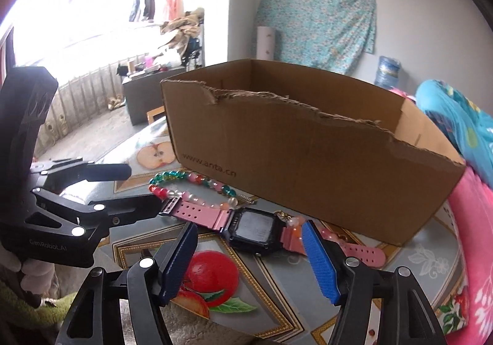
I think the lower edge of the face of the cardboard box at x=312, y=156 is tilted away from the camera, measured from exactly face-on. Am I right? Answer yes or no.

yes

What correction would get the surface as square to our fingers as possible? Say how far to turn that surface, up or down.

turn it 27° up

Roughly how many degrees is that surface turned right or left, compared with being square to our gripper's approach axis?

28° left

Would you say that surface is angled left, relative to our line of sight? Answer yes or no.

yes

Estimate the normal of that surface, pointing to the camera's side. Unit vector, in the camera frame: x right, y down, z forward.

[-0.45, 0.58, -0.68]

